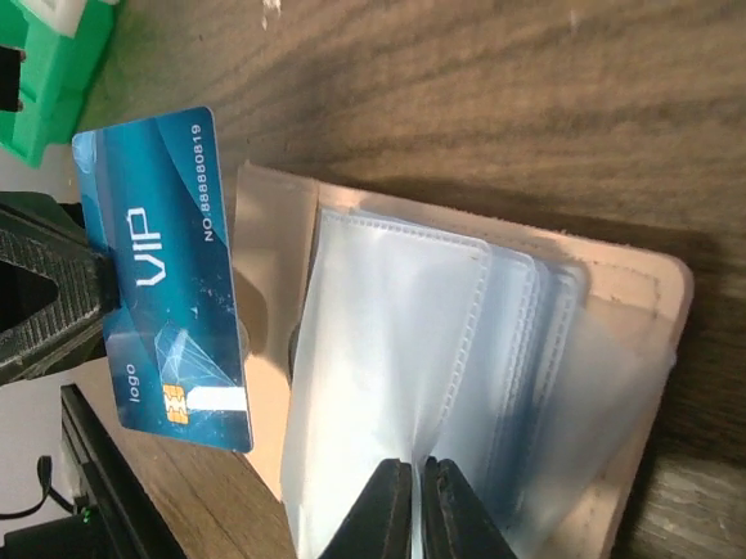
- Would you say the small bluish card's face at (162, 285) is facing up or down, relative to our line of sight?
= down
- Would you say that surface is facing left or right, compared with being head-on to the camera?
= left
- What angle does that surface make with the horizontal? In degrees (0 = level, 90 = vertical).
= 25°
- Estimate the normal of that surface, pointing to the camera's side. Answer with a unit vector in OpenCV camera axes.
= x=-0.47, y=0.12, z=-0.87
